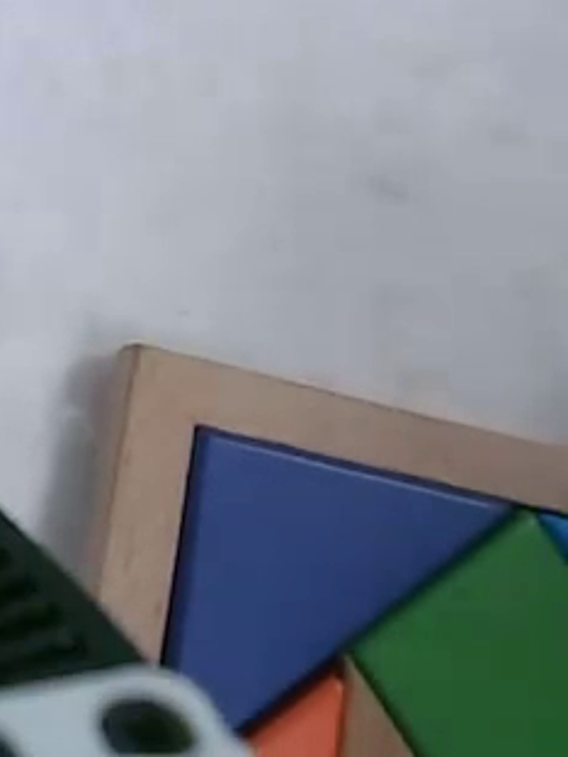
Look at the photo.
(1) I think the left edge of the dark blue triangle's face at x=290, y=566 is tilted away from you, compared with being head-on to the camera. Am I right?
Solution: no
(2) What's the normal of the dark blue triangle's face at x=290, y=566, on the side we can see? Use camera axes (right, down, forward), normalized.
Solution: [0.50, -0.04, -0.87]
